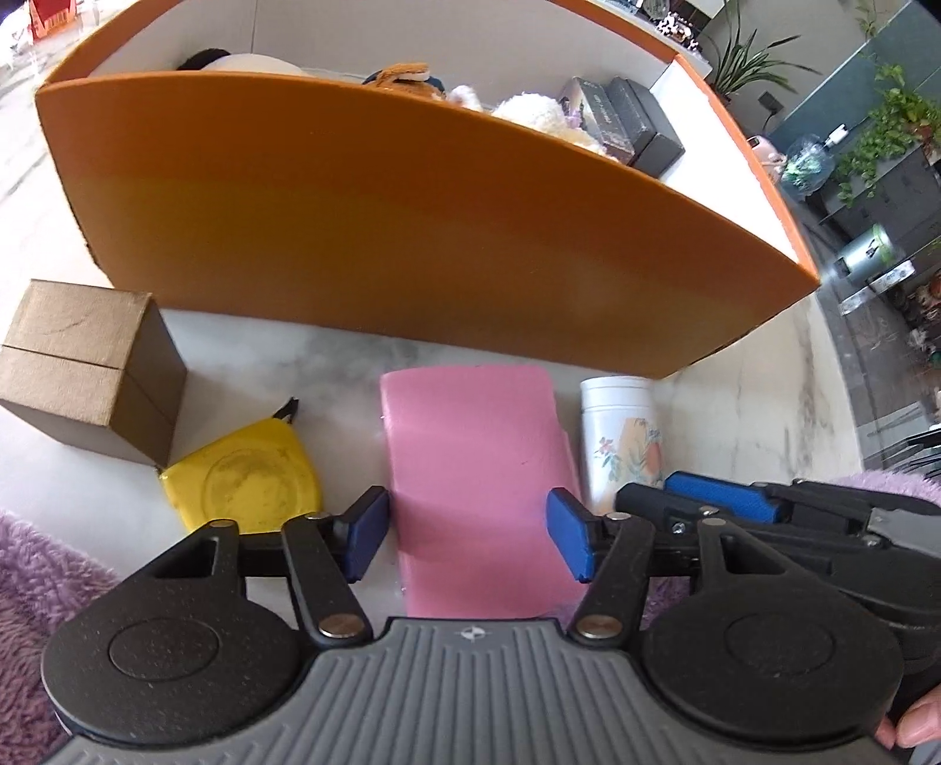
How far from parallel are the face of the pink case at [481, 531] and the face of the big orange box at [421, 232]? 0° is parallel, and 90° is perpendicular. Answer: 87 deg
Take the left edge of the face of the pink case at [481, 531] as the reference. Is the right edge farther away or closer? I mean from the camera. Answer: Farther away
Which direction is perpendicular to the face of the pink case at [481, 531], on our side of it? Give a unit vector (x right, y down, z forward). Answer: (0.19, -0.33, -0.92)
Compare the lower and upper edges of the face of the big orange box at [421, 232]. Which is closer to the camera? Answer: The upper edge
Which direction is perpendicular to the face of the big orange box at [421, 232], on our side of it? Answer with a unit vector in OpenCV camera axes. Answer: (0.02, 0.92, -0.38)
